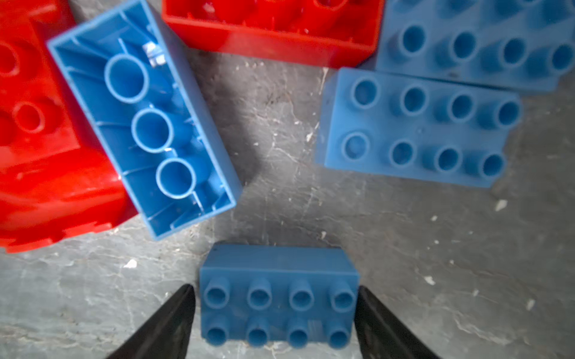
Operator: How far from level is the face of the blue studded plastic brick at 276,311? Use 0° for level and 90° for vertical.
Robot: 5 deg.
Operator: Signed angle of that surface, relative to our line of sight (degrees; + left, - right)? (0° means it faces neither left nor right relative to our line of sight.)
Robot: -1
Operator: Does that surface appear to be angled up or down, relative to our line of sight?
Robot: Down.
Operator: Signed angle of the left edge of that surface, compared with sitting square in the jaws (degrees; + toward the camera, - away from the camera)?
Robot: 1
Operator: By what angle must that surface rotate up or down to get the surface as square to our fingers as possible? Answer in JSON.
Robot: {"turn": "down", "degrees": 20}
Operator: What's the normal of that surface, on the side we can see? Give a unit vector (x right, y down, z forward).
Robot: (0.07, 0.12, -0.99)
